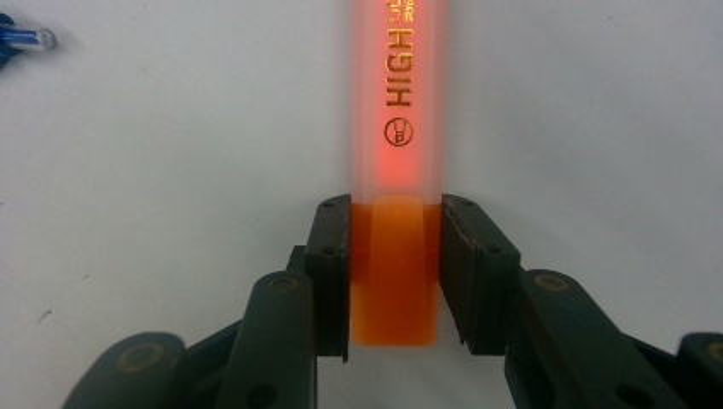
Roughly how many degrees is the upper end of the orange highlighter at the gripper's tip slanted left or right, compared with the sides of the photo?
Right by 2°.
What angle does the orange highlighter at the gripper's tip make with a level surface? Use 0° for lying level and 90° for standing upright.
1°.
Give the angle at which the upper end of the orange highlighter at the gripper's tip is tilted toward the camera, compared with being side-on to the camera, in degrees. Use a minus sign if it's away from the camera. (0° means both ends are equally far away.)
7
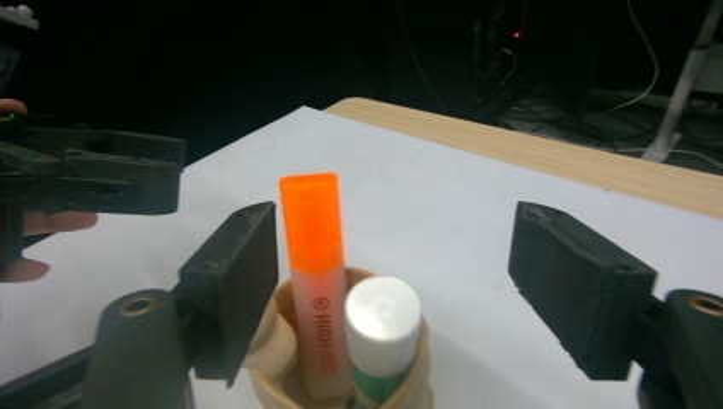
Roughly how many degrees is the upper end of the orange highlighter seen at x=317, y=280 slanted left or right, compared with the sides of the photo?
Left by 4°.
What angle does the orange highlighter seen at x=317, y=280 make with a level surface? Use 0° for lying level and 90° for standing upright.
73°.
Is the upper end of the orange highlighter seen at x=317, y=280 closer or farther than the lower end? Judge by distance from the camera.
Closer.
